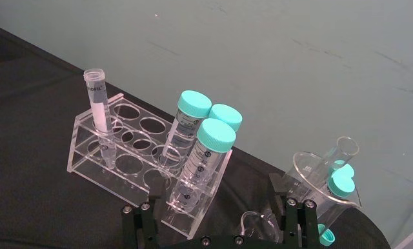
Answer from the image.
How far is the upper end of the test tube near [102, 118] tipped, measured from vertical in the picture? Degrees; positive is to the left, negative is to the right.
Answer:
11
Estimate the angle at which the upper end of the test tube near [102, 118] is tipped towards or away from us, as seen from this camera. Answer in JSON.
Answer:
{"direction": "towards", "degrees": 33}
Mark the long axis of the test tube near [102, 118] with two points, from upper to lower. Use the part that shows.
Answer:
[92, 68] and [111, 168]
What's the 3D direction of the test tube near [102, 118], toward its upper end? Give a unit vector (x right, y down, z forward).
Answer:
(0.04, -0.82, -0.57)
